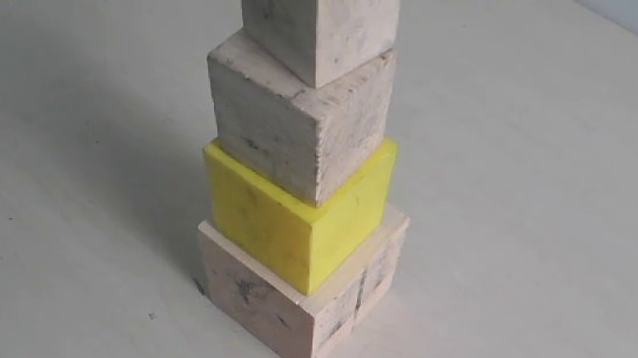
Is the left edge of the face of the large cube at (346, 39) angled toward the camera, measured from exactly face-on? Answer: yep
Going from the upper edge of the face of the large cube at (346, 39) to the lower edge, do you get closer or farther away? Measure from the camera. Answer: farther away
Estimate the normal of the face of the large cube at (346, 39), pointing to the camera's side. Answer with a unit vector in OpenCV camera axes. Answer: [0.67, 0.59, -0.46]
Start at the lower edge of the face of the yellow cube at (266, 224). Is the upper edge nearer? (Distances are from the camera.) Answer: yep
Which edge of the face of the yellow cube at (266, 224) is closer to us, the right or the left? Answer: right
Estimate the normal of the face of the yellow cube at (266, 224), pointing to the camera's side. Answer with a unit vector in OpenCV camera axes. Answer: [-0.62, 0.56, -0.54]
